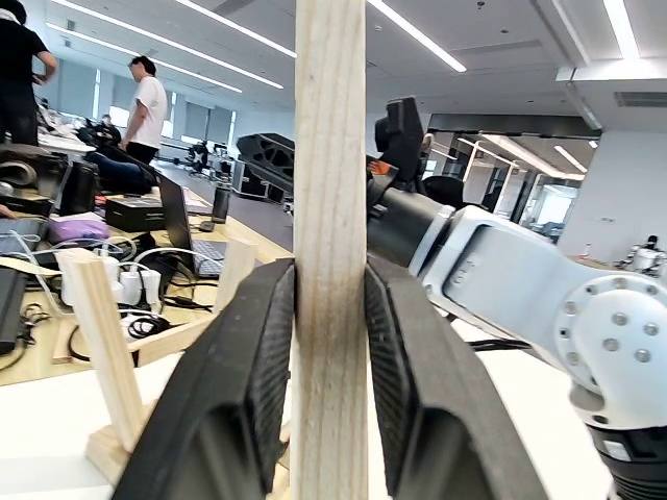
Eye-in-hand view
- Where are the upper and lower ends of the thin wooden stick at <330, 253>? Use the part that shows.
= <327, 0> and <331, 499>
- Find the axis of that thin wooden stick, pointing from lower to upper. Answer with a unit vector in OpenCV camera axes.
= [-0.01, -1.00, -0.02]
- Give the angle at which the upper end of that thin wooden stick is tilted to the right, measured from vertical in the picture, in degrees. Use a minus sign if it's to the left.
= 0
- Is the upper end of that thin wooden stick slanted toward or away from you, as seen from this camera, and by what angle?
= Toward by 3 degrees
